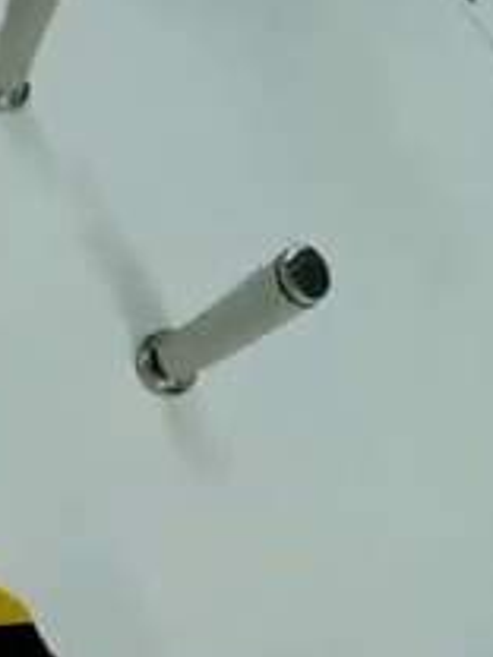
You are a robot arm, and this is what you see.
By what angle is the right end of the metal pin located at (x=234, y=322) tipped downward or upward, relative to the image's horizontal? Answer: up by 33°
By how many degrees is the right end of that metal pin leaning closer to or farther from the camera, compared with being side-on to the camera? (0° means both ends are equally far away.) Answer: closer by 51°
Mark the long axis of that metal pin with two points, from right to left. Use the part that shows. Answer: (x=324, y=260) and (x=141, y=379)
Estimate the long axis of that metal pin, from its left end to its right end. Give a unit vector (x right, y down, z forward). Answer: [0.57, -0.32, -0.75]
